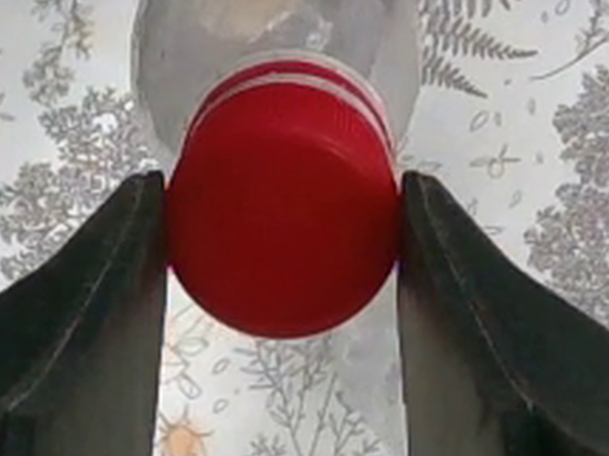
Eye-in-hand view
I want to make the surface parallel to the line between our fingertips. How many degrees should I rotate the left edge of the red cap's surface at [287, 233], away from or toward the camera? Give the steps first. Normal (right, down, forward): x=0.01, y=0.40, z=-0.92
Line between the fingertips: x=1.00, y=0.00, z=0.00
Result: 0°
